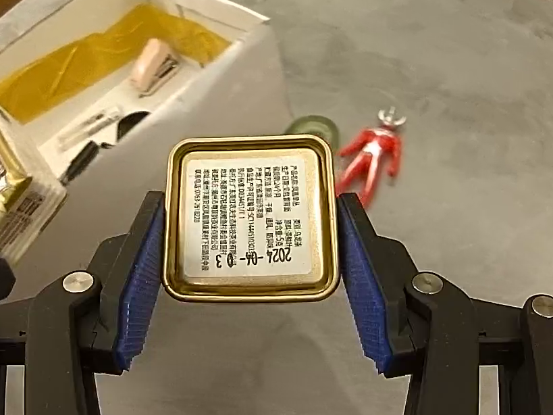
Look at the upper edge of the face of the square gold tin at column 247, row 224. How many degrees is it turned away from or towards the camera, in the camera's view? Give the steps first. Normal (right, down, forward): [0.02, -0.26, -0.97]
Result: 13 deg away from the camera.
